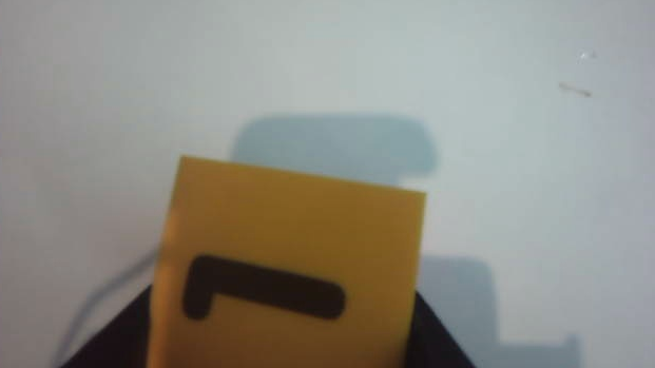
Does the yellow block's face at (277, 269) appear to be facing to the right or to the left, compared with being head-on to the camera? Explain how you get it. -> Normal (right, down, forward): (-0.10, -0.15, -0.98)
Result: to the left
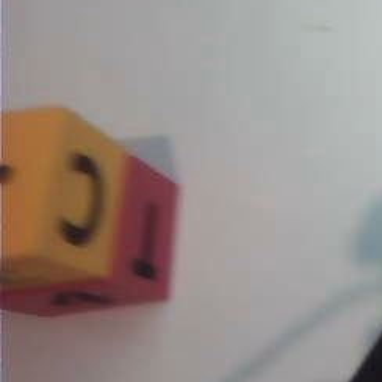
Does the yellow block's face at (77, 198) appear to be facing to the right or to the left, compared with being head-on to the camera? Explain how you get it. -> Normal (right, down, forward): (0.91, -0.06, -0.40)
Result: to the right
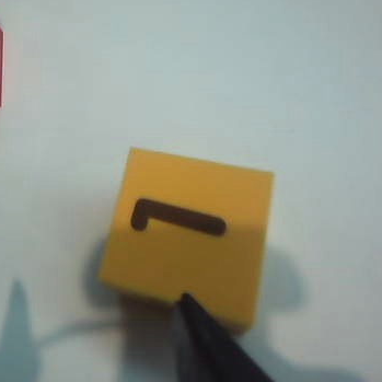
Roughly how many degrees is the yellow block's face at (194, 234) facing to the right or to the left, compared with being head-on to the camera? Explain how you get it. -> Normal (right, down, forward): (-0.03, -0.30, -0.95)
Result: 1 degree to the left
